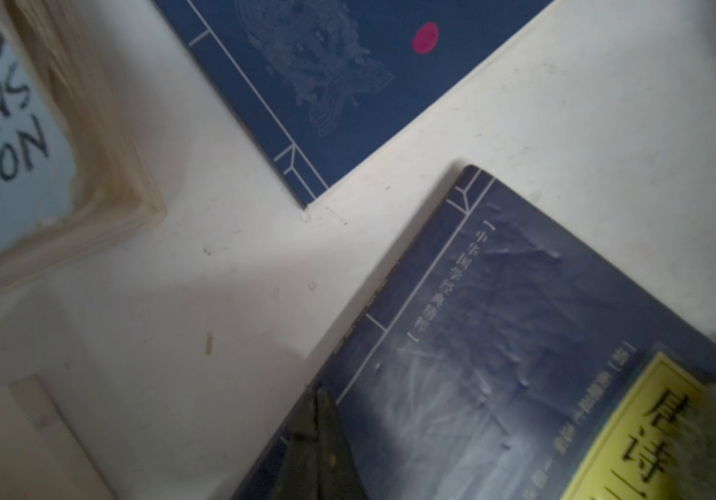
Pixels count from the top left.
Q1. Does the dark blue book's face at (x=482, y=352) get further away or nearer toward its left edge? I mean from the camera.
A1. nearer

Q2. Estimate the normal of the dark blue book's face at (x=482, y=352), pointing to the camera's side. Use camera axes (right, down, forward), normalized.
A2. (0.15, -0.07, -0.99)

